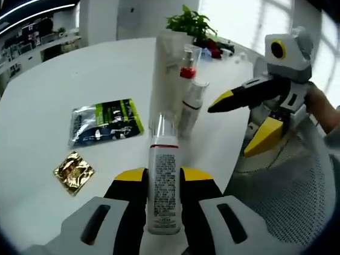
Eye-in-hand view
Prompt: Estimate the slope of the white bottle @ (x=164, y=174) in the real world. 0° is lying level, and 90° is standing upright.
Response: 9 degrees.

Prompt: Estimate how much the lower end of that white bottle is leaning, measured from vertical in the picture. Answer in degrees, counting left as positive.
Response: -1

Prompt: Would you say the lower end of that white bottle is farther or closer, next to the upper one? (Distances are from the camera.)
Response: Closer.

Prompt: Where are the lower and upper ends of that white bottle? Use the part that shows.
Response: (x=164, y=234) and (x=162, y=113)

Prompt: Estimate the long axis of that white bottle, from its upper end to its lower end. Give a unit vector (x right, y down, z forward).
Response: (0.05, 0.84, -0.55)

